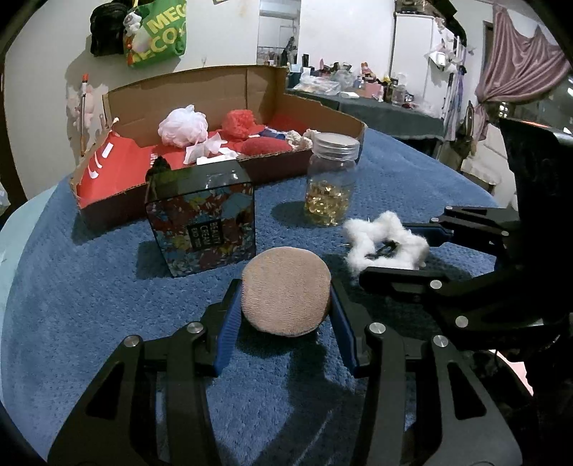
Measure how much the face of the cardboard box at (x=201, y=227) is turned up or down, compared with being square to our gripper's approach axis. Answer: 24° down
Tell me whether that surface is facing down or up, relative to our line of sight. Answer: down
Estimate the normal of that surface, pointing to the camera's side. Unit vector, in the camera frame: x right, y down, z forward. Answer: (0.42, 0.59, -0.69)
